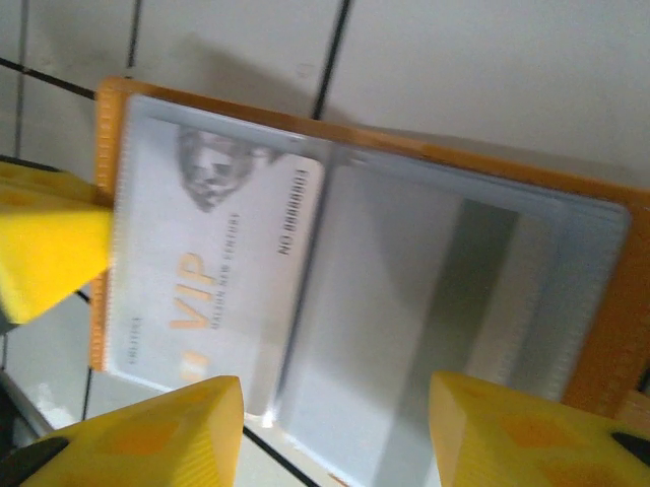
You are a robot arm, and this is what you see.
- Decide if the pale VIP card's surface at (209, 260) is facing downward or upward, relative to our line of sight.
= Down
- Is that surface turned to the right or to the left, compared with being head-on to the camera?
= Left
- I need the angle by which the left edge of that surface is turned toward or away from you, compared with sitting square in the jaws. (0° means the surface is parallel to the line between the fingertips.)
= 14 deg away
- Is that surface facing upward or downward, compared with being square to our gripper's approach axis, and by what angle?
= 15 deg up
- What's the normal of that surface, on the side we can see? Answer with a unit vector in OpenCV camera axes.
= x=-0.25, y=0.18, z=-0.95
